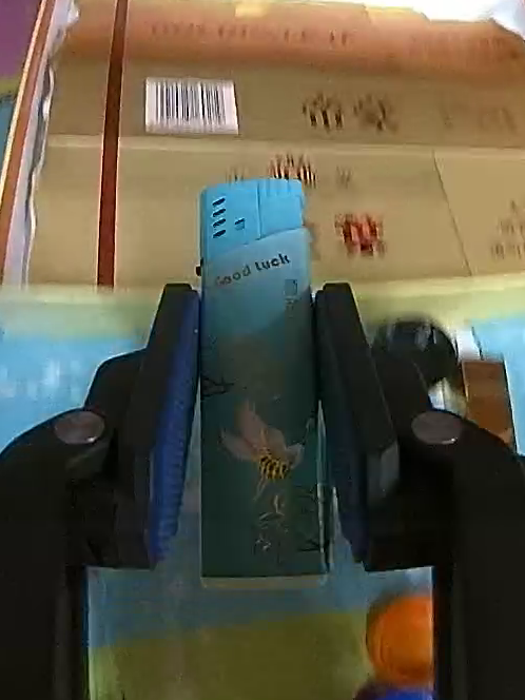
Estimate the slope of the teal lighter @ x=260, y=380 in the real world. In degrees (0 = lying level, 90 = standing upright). 13 deg.
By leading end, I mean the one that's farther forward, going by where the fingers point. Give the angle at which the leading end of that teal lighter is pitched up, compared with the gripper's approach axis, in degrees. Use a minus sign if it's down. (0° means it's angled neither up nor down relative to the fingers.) 42
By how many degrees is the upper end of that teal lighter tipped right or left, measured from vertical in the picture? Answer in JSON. {"direction": "left", "degrees": 2}
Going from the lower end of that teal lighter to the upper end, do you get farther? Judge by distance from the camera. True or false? True.
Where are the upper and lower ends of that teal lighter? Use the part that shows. x=252, y=180 and x=268, y=578
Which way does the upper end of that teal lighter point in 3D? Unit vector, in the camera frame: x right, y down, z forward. [-0.04, -0.97, 0.24]
